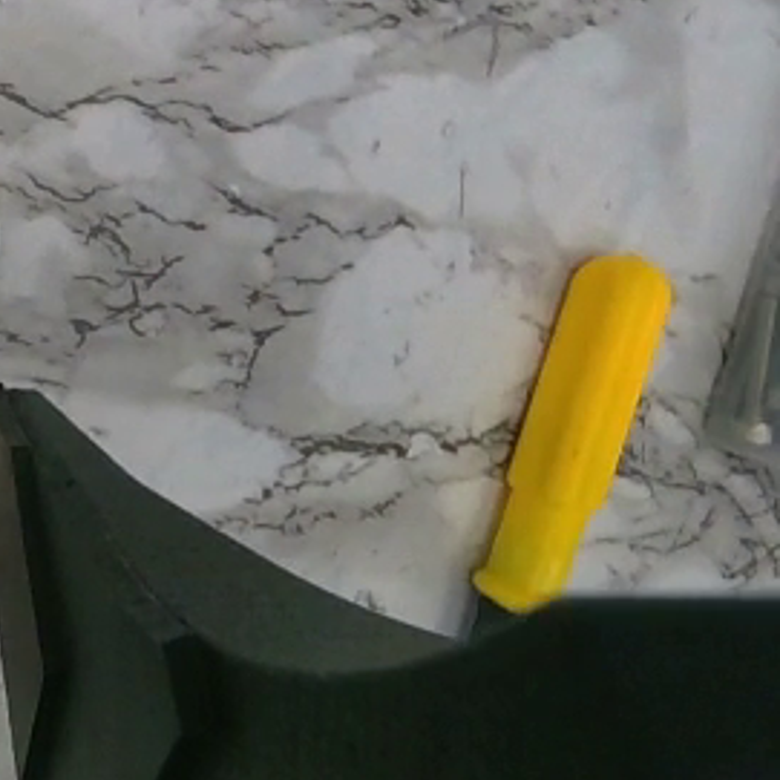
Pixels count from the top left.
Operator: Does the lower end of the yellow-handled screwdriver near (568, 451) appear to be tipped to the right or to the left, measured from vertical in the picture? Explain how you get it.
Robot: Ends: lower (499, 643); upper (636, 256)
Result: Left
